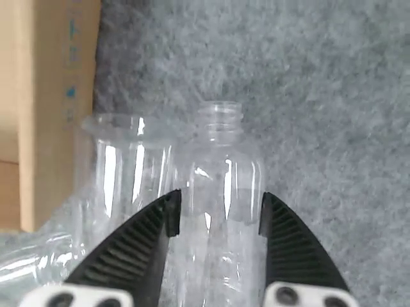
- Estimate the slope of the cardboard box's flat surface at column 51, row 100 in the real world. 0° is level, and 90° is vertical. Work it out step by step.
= Normal (right, down, forward): x=0.98, y=0.18, z=0.05
Up: x=0.01, y=0.25, z=-0.97
Result: 90 deg
